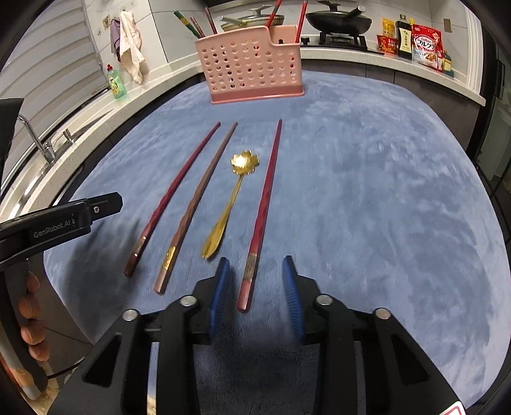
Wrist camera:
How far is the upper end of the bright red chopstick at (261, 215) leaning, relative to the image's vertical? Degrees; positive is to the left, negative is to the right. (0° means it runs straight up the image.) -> -11
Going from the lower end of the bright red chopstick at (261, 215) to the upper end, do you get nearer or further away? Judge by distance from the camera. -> further away
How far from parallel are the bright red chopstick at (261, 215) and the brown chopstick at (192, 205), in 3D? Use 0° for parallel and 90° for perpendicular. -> 0 deg
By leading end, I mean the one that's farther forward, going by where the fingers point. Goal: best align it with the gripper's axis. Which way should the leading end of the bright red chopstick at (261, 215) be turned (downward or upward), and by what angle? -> turn it downward by 38 deg
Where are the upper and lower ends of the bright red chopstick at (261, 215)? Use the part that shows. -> (280, 119) and (242, 312)
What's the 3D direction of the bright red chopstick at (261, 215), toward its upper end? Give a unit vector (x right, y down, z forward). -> [0.18, -0.77, 0.62]
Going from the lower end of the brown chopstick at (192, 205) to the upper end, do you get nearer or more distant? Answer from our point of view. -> more distant
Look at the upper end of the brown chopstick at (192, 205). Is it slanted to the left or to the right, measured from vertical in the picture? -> to the right
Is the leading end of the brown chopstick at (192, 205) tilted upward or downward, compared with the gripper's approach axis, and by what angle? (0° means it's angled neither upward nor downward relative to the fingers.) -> upward by 39 deg
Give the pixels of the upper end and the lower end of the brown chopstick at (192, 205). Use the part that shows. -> (236, 122) and (157, 293)
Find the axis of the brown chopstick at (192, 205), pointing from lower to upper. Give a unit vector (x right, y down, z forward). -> [0.18, -0.77, 0.61]
